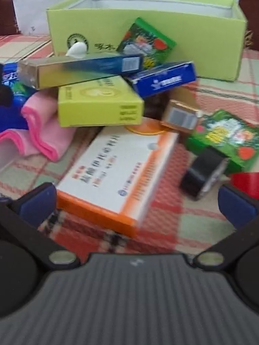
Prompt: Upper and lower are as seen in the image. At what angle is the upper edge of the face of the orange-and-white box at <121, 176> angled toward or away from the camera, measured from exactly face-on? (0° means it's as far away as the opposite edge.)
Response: Away by 40 degrees.

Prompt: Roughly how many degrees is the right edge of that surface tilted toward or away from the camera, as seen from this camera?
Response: Toward by 3 degrees.

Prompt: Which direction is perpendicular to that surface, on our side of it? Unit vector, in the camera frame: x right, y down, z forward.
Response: (-0.01, -0.66, -0.75)

